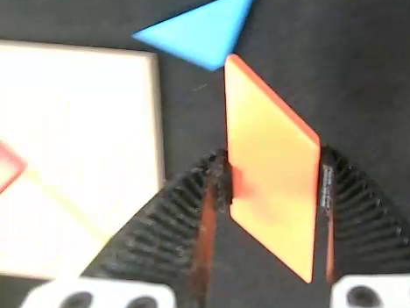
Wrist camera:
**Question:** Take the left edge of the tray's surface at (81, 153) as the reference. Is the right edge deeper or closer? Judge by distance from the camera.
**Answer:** Closer.

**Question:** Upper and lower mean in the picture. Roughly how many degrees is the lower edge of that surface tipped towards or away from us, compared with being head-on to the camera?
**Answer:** Away by 30°.

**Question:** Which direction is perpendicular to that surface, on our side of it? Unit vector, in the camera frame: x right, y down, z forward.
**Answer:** (-0.23, 0.46, -0.86)

